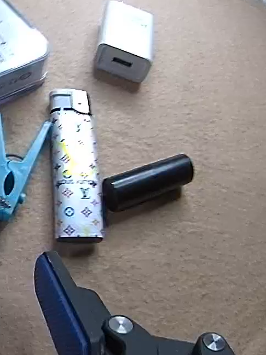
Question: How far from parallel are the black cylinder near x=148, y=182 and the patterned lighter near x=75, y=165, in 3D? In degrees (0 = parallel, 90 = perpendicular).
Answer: 70 degrees

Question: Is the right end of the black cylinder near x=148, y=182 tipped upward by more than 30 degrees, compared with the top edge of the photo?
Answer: no

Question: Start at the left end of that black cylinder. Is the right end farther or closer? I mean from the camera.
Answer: farther

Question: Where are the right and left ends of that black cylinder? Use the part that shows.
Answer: x=192, y=164 and x=103, y=199

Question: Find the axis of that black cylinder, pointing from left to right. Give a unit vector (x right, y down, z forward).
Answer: (0.83, -0.28, 0.48)

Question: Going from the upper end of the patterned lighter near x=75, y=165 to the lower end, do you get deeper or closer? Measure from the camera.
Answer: closer

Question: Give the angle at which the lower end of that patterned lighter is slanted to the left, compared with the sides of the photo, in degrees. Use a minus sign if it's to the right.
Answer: -4

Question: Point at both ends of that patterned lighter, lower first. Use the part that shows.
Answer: x=78, y=242 and x=68, y=88

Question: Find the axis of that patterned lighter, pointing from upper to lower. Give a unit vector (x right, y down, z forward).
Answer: (0.12, 0.92, -0.38)

